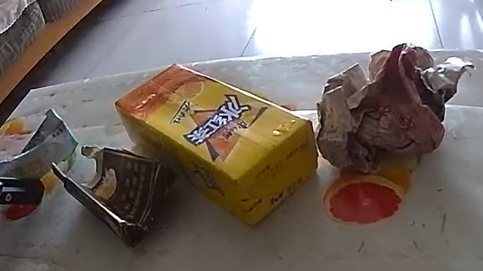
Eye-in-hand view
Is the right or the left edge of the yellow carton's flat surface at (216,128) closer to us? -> Right.
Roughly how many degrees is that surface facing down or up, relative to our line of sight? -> Up by 54 degrees.
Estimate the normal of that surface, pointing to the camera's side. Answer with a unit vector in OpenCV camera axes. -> x=-0.23, y=-0.77, z=-0.60
